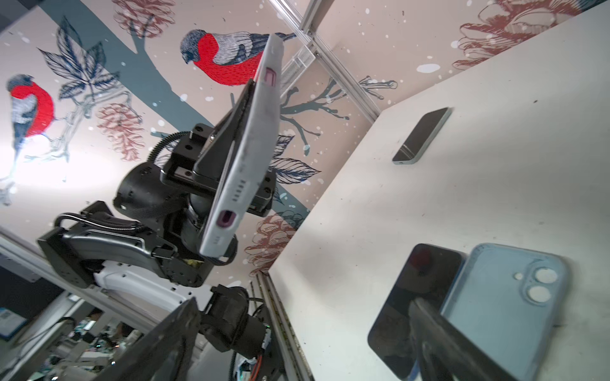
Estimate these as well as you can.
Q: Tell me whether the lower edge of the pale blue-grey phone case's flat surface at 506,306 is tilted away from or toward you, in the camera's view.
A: toward me
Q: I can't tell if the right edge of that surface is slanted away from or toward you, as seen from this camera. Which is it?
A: toward me
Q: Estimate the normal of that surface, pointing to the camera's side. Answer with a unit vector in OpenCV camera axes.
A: [-0.73, -0.63, -0.25]
